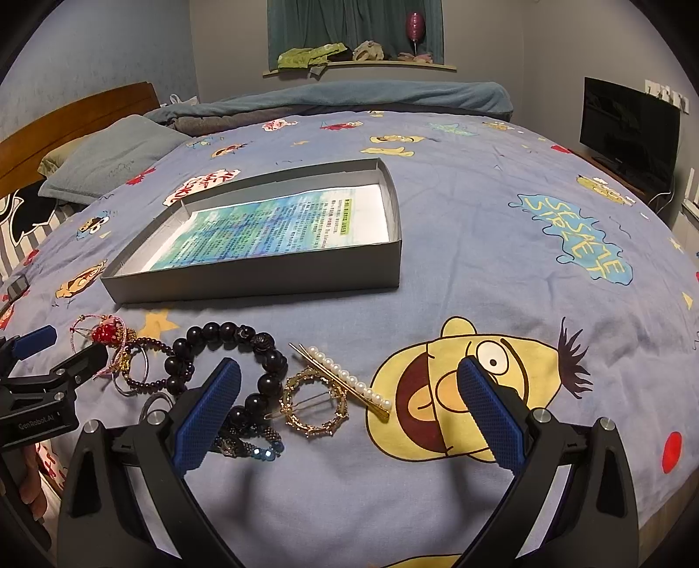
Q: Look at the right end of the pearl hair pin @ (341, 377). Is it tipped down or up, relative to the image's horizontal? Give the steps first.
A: Ends: right (393, 413); left (292, 340)
Result: Down
